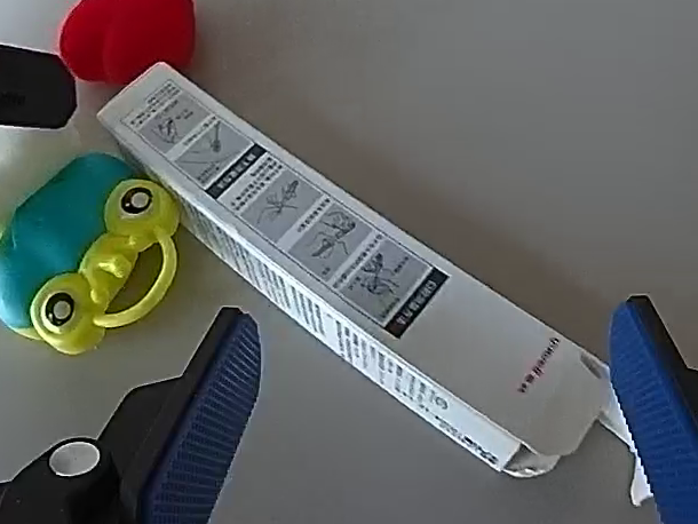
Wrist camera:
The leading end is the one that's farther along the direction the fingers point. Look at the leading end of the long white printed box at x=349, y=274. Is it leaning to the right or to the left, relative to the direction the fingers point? Left
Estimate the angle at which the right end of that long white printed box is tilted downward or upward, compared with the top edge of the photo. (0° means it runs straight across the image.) 38 degrees down
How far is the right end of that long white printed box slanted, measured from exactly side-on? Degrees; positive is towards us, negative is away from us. 21
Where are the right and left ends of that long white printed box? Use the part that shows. x=587, y=446 and x=123, y=87
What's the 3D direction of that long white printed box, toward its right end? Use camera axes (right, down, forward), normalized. (0.75, 0.58, -0.32)
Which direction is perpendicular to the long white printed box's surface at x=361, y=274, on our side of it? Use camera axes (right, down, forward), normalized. (-0.07, -0.42, -0.90)
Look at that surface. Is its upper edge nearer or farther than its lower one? Farther
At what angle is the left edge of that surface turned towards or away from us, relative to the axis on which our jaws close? 2 degrees towards
